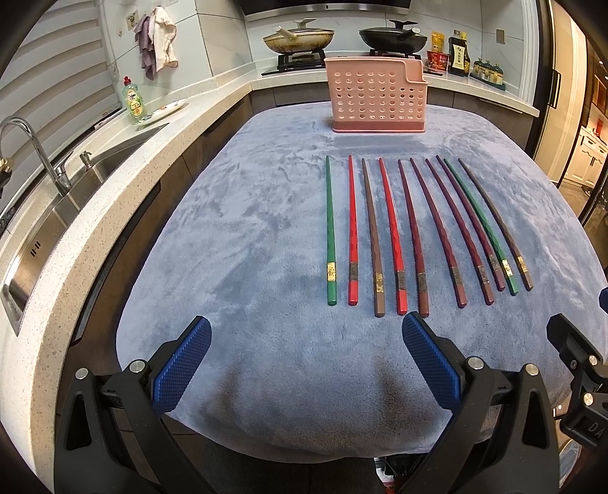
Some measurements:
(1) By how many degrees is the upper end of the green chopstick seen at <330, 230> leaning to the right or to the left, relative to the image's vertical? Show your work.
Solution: Ends: upper <327, 155>; lower <332, 305>
Result: To the left by 2 degrees.
